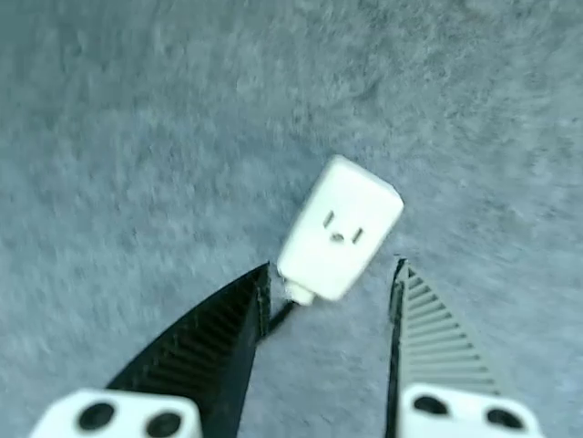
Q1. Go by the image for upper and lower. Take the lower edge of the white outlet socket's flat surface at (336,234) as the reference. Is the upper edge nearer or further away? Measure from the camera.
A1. nearer

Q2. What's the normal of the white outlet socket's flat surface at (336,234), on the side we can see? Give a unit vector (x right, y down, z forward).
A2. (-0.09, 0.31, -0.95)

